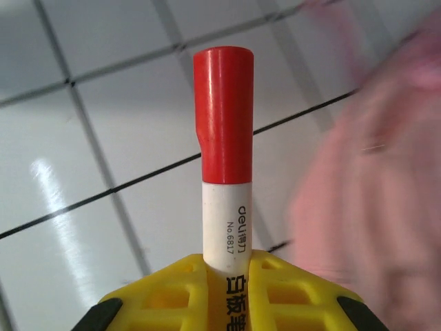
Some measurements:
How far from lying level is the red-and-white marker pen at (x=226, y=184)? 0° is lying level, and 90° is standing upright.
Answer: 14°
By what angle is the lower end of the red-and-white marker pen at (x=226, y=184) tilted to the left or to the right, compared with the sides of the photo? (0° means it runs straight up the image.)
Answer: To the right by 1°
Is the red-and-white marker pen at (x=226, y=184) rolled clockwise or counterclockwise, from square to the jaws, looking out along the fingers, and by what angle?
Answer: 0°
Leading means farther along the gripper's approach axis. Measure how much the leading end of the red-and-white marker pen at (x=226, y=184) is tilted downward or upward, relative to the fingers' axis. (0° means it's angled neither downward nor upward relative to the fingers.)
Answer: Upward by 69°
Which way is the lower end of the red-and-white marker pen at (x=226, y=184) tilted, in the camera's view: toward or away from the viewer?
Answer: Away from the viewer
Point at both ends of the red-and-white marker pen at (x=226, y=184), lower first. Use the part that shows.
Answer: (x=229, y=330) and (x=223, y=46)
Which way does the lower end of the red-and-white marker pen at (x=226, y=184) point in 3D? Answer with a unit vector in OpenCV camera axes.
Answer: x=0.02, y=1.00, z=0.08
